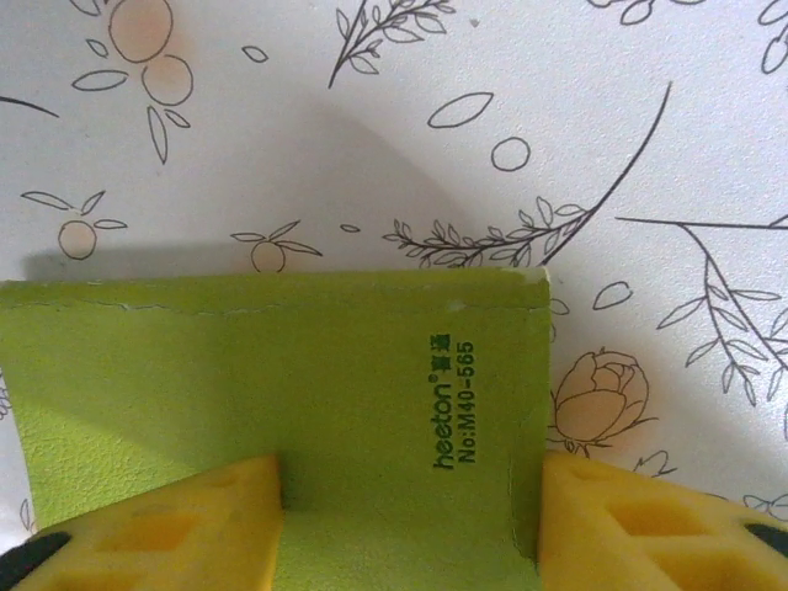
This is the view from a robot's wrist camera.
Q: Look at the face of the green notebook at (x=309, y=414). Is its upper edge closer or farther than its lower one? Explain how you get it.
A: Normal (right, down, forward): x=-0.14, y=0.21, z=-0.97
Result: Closer.
